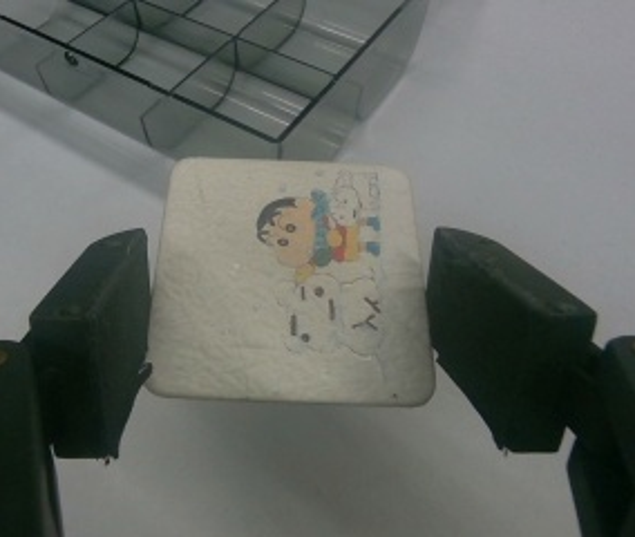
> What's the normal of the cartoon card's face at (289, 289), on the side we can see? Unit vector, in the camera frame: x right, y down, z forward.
x=0.10, y=-0.39, z=-0.91
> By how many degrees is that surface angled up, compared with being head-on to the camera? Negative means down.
21
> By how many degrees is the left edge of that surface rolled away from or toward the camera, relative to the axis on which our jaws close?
away from the camera by 1 deg
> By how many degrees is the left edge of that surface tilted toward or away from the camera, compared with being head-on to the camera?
toward the camera by 3 deg
